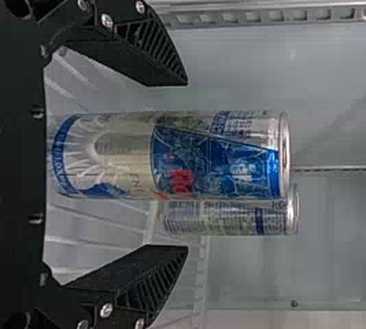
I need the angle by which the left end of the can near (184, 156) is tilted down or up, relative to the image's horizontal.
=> Down by 1°.
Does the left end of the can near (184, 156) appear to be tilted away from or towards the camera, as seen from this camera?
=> Away from the camera.
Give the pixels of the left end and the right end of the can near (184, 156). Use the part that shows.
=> (48, 159) and (289, 154)
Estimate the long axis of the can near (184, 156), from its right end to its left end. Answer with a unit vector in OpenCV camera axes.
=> x=-0.93, y=0.02, z=0.36
